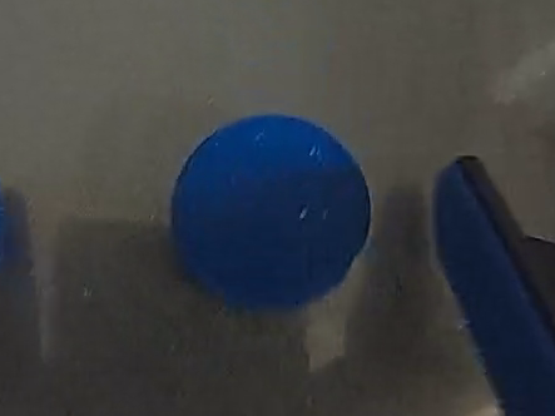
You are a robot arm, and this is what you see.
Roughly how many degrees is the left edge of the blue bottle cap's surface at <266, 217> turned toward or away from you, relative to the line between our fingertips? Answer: 4 degrees toward
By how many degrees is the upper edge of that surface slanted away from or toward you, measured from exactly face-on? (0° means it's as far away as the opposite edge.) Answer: 3 degrees toward
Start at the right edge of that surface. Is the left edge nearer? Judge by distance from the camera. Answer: yes
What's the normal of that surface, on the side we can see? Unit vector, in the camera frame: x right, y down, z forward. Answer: (0.16, 0.04, -0.99)
